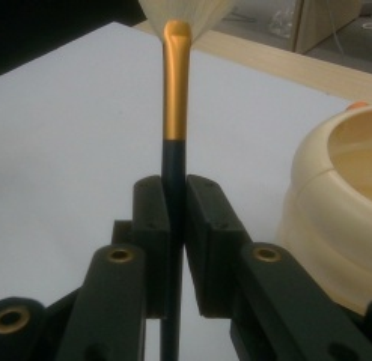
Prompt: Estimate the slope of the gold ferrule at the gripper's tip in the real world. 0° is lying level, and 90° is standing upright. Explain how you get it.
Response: Ends: upper (177, 20); lower (174, 139)
Axis, lower to upper (right, down, forward): [0.03, -1.00, -0.02]
Up: [-0.05, -0.67, -0.74]
Result: 43°.

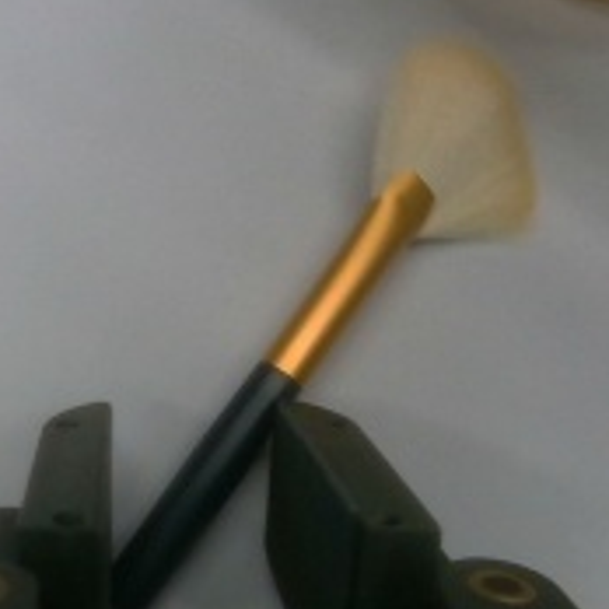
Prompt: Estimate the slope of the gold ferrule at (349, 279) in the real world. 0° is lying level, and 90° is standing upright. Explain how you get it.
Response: Ends: lower (280, 371); upper (423, 180)
Axis, upper to lower (right, down, forward): [-0.56, 0.76, -0.34]
Up: [0.19, -0.27, -0.94]
Result: 0°.

